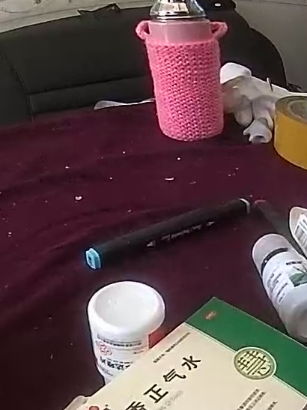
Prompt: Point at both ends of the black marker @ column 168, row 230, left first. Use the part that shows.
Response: column 85, row 260 and column 252, row 203

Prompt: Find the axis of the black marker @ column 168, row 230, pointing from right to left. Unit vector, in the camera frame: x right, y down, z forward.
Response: x=-0.83, y=0.28, z=-0.48

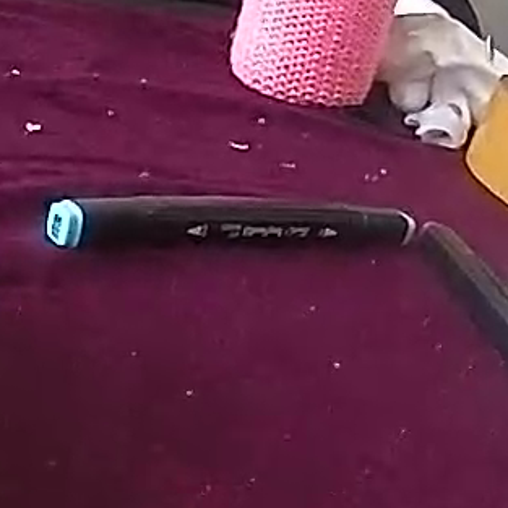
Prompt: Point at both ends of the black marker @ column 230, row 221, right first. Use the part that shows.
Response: column 414, row 231 and column 45, row 224

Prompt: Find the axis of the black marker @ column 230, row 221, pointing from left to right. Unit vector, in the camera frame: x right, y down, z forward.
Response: x=0.78, y=-0.01, z=0.63

